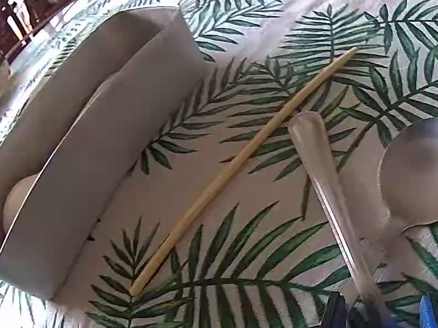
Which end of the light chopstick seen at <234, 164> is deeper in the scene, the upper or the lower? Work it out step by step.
Ends: lower <132, 296>; upper <355, 47>
Axis, upper to lower (right, down, forward): x=-0.67, y=0.72, z=-0.15
Result: upper

